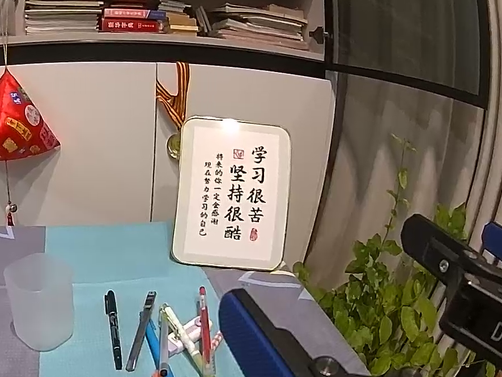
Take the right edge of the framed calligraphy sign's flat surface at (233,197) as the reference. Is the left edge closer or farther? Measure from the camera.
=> closer
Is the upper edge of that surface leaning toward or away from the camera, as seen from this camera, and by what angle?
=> away by 3°
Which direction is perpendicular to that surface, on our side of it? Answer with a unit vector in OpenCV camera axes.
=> (0.21, -0.08, -0.97)
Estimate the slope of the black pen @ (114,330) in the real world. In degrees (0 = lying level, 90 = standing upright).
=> 1°
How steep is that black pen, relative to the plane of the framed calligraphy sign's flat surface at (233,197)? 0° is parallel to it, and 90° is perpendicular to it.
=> 58°
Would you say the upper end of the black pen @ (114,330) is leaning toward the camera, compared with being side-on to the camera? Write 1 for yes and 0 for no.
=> 0
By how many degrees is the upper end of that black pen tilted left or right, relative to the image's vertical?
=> left by 8°
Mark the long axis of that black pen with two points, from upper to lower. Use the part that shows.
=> (108,290) and (120,370)
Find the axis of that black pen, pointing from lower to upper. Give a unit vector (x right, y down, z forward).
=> (-0.46, -0.39, 0.80)
